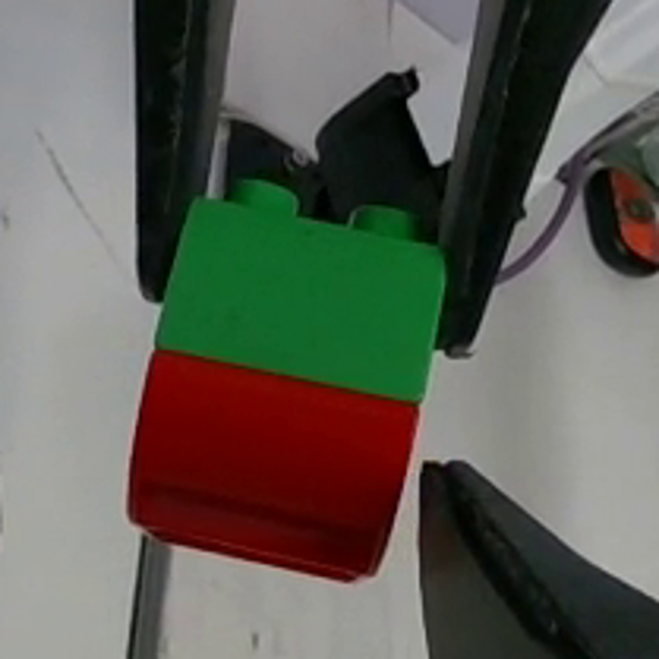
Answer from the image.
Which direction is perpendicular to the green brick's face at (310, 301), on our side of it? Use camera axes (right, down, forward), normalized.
x=0.07, y=-0.22, z=-0.97

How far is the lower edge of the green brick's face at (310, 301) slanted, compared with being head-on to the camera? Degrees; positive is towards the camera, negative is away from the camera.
14

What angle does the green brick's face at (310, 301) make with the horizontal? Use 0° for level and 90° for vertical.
43 degrees

